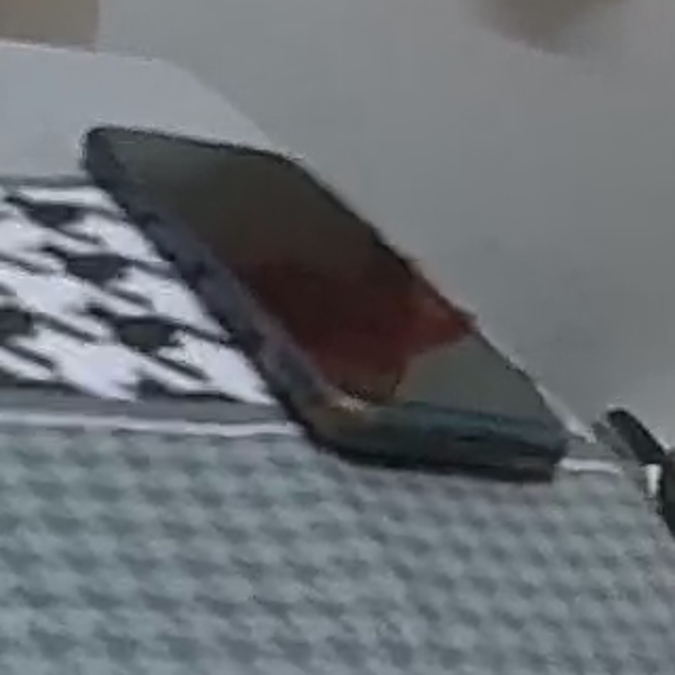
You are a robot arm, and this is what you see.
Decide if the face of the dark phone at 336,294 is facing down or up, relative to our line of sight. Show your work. Normal (right, down, forward): x=0.31, y=-0.87, z=-0.38
Result: up
